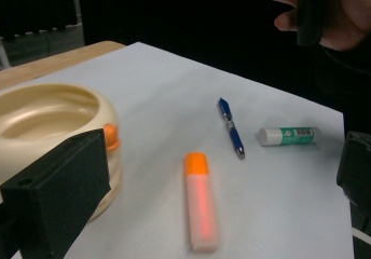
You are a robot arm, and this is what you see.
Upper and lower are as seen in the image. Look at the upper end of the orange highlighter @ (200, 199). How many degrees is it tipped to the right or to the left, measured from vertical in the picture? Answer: Left by 7°.
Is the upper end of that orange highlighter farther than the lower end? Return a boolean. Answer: True
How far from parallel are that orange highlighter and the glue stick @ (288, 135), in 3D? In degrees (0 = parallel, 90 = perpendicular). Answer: 83°.
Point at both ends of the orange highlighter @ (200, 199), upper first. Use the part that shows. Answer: (194, 152) and (206, 252)
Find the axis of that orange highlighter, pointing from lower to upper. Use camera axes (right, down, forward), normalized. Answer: [-0.05, -0.64, 0.76]
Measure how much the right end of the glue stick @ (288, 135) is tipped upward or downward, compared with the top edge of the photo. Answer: Up by 3°.
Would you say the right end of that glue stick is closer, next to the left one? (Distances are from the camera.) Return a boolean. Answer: False
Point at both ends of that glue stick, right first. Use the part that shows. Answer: (320, 134) and (258, 137)
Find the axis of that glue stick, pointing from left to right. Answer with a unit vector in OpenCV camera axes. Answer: [0.98, -0.03, 0.20]
